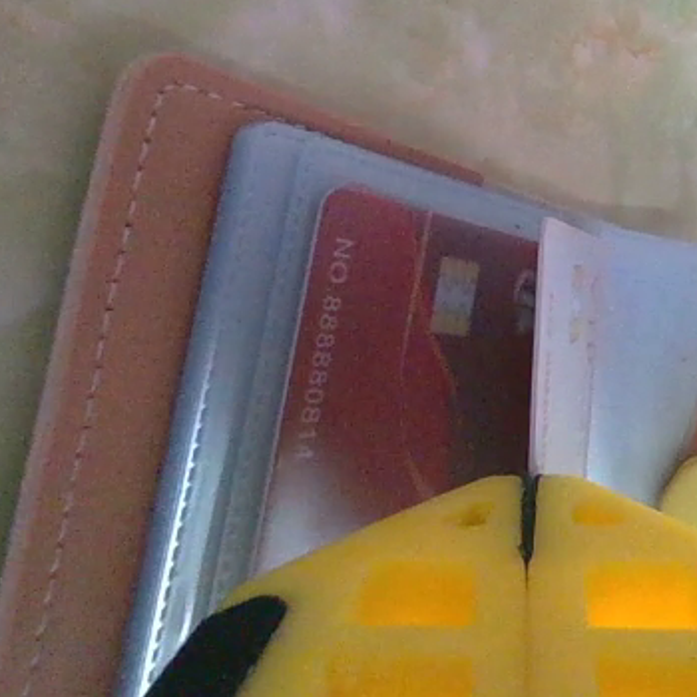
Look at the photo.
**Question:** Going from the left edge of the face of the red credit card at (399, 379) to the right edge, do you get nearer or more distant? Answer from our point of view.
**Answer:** More distant

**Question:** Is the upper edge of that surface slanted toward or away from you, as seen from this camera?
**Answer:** Toward

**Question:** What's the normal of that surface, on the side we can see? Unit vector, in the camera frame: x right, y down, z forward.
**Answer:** (0.63, 0.16, -0.76)

